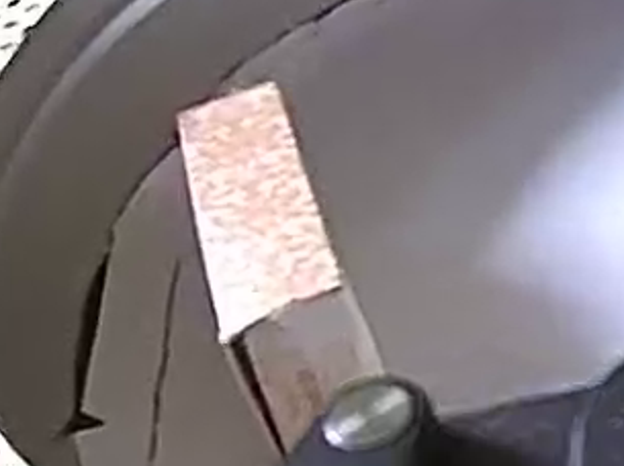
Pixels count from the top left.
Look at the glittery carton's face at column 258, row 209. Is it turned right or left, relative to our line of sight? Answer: left
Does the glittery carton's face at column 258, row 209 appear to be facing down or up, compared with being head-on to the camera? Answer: up
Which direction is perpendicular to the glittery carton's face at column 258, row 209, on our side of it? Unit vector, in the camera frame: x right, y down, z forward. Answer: x=-0.36, y=-0.75, z=-0.56
